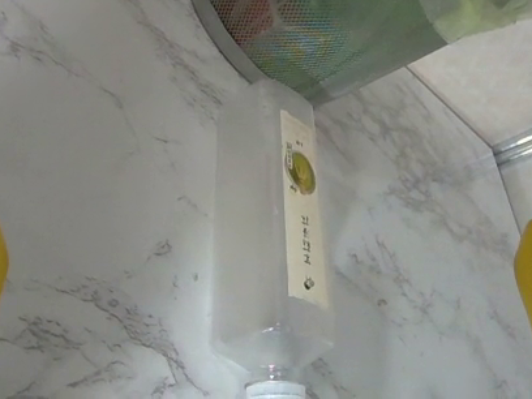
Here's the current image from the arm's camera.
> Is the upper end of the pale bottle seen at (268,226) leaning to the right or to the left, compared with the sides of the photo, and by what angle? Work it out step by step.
Ends: upper (264,80); lower (274,395)
Result: 2 degrees left.
